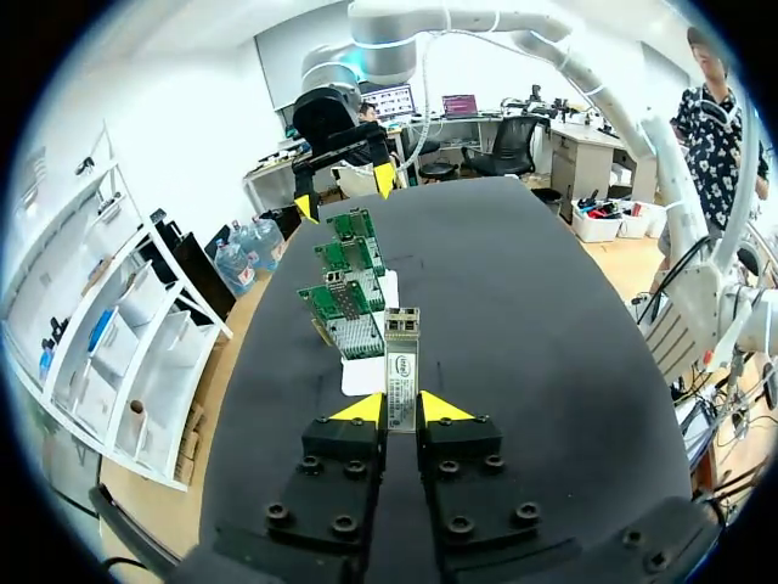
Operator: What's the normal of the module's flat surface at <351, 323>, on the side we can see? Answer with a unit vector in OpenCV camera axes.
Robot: (0.08, 0.64, -0.77)
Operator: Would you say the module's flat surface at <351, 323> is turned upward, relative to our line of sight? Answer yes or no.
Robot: no
